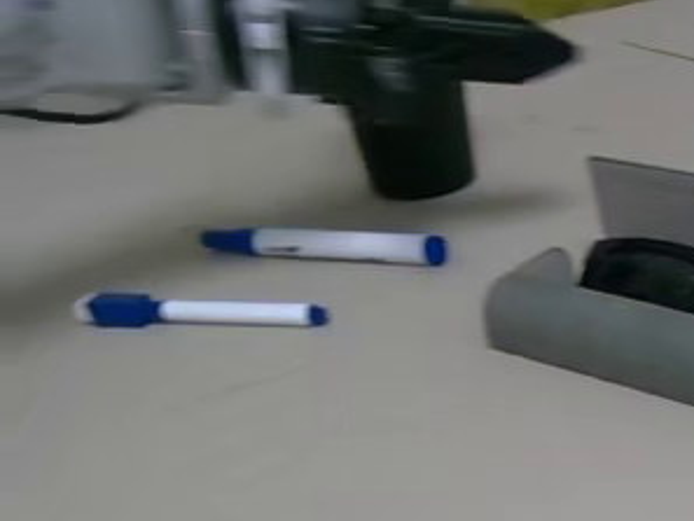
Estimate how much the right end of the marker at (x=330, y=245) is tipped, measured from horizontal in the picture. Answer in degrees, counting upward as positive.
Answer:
-3
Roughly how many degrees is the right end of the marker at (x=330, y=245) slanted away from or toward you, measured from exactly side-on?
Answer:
Toward me by 30 degrees
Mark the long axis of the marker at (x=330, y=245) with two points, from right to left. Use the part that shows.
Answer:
(x=447, y=250) and (x=201, y=239)
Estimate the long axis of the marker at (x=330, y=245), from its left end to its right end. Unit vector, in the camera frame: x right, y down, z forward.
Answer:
(0.88, 0.00, -0.48)
